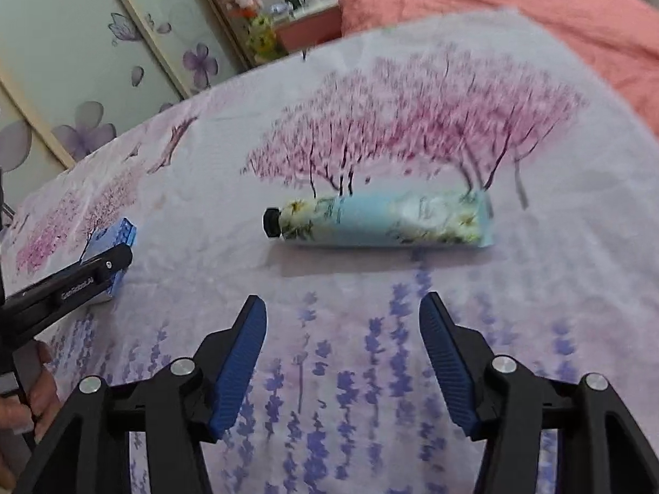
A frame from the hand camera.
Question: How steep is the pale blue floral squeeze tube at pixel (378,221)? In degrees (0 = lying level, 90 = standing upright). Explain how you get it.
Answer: Ends: left (262,220); right (493,221)
Axis, right to left (right, down, forward): (-0.95, -0.02, 0.31)
Up: (-0.35, -0.55, -0.76)
Result: 6 degrees.

